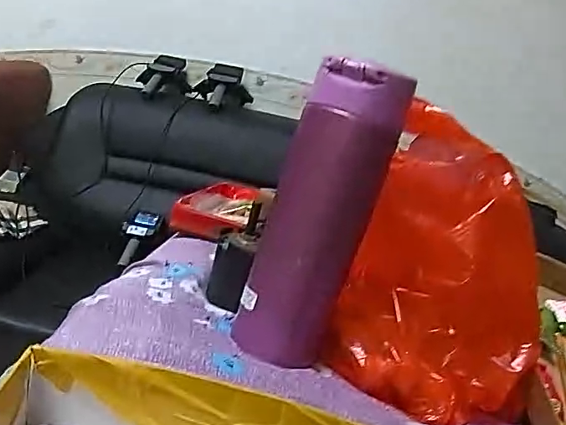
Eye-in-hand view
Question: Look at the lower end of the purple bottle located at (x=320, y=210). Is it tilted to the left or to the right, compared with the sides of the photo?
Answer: To the left

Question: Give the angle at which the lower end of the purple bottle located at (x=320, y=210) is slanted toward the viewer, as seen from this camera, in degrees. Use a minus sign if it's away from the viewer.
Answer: -4

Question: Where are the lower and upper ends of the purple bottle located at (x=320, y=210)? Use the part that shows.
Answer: (x=271, y=364) and (x=365, y=60)

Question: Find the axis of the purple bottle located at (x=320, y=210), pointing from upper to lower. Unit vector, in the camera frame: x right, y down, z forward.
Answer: x=-0.28, y=0.96, z=0.08

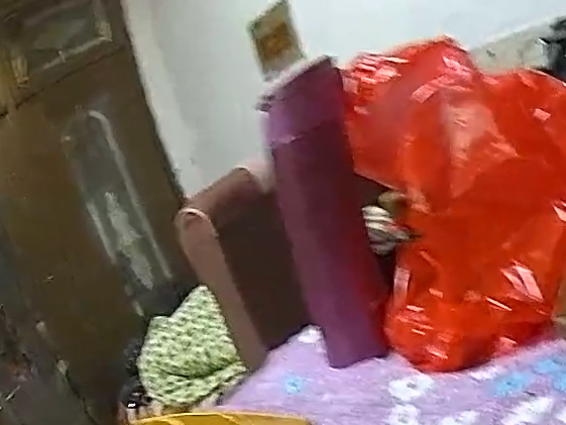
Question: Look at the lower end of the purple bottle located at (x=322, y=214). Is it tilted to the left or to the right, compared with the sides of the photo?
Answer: To the right

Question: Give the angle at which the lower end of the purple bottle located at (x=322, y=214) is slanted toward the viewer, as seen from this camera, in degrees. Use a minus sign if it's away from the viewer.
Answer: -4

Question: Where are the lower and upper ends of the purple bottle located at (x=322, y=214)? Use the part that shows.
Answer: (x=362, y=362) and (x=295, y=64)

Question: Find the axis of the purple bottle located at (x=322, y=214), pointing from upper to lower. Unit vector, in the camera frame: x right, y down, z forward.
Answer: x=0.28, y=0.96, z=0.05

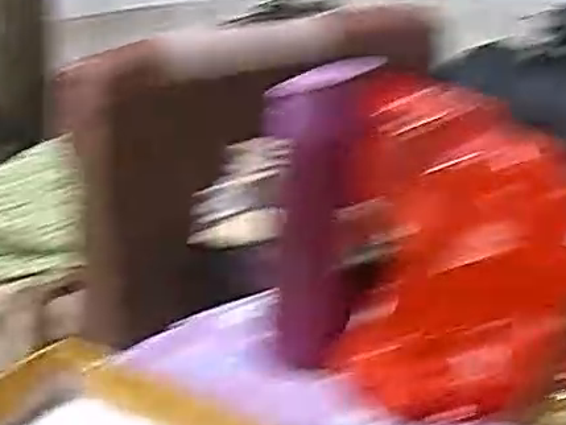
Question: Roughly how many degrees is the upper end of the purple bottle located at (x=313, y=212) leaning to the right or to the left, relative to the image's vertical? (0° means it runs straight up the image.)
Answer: To the right by 2 degrees

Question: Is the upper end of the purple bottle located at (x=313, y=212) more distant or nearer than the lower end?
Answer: Nearer

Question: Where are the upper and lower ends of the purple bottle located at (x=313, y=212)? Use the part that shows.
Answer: (x=322, y=56) and (x=312, y=368)

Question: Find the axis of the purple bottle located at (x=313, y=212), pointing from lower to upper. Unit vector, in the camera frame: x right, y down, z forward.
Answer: x=-0.01, y=-0.98, z=-0.21

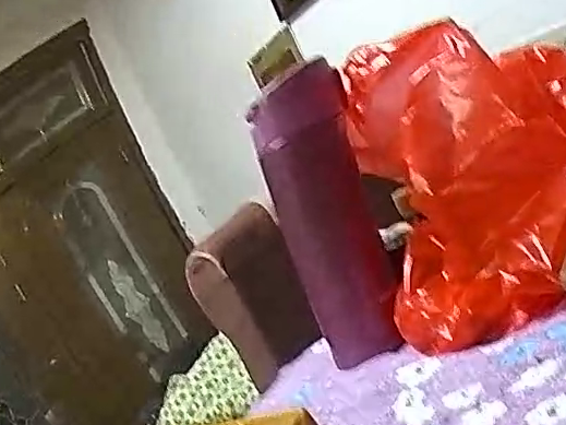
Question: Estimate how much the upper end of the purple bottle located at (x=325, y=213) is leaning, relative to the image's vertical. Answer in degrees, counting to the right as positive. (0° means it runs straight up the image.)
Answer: -18

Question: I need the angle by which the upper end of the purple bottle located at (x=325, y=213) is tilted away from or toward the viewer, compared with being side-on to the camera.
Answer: 0 degrees

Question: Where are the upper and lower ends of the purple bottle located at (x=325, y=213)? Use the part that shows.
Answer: (x=283, y=71) and (x=377, y=356)

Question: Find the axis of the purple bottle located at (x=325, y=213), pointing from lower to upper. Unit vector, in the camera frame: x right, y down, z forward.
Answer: x=-0.39, y=-0.92, z=0.03

